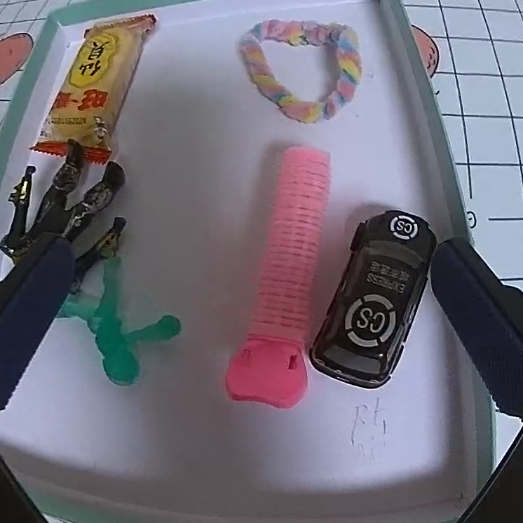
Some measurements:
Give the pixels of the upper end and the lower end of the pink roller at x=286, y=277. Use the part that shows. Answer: x=306, y=147 and x=262, y=405
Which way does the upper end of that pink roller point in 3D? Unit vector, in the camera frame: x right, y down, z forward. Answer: [0.18, -0.94, 0.30]
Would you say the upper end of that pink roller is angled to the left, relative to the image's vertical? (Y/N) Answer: N
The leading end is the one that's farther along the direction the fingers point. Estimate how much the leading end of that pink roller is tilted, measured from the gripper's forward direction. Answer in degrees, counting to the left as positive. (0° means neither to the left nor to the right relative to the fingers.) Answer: -14
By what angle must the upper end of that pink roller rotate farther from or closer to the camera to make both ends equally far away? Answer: Turn it closer to the camera by 18 degrees
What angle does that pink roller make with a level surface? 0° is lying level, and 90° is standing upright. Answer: 2 degrees
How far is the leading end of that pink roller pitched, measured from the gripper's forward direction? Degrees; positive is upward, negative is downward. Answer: 38
